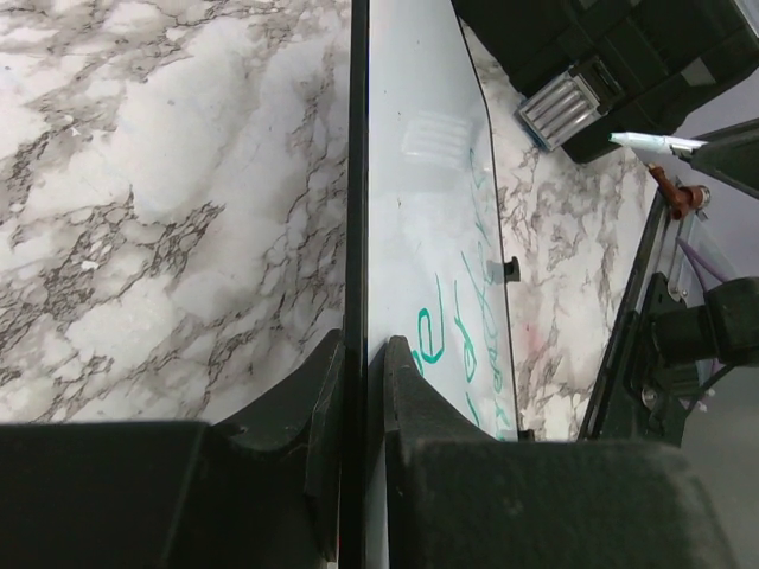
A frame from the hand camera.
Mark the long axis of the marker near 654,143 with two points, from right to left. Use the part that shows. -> 703,150 and 609,137
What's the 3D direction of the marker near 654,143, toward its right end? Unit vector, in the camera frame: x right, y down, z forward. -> [0.98, 0.15, -0.08]
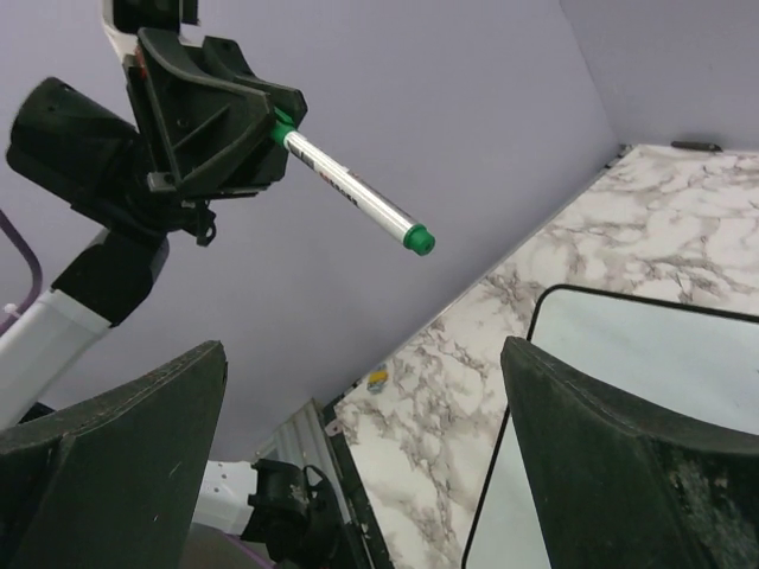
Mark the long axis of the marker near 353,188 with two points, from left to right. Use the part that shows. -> 268,121 and 431,250
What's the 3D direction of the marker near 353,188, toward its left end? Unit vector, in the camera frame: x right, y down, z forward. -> [-0.60, -0.57, 0.56]
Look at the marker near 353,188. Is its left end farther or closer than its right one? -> Farther
